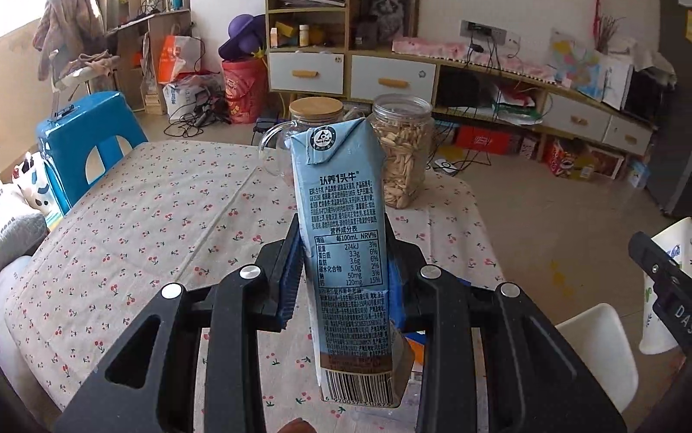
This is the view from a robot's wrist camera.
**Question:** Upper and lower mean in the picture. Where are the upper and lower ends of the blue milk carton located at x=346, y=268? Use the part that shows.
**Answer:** x=332, y=120 and x=361, y=411

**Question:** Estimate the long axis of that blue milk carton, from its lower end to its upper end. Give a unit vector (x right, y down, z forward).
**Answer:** (-0.10, -0.99, 0.04)

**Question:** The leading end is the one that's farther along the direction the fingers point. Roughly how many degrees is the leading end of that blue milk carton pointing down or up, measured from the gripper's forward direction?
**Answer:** 60° up

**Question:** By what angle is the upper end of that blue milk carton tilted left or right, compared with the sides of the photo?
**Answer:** 6° left

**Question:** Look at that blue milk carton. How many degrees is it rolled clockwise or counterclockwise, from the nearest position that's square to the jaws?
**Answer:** 7° counterclockwise

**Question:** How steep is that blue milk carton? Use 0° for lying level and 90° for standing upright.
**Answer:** 43°

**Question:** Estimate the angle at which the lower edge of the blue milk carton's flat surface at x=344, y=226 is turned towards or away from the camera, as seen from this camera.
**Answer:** 3° away

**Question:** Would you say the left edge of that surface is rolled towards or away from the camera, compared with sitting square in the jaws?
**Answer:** Away

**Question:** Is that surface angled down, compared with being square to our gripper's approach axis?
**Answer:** No

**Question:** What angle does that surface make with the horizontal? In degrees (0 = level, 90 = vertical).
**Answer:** 49°

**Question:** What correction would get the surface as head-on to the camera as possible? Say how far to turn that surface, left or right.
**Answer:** Turn it 12° right

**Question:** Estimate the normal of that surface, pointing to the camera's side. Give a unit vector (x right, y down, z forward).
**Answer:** (-0.20, 0.01, -0.98)

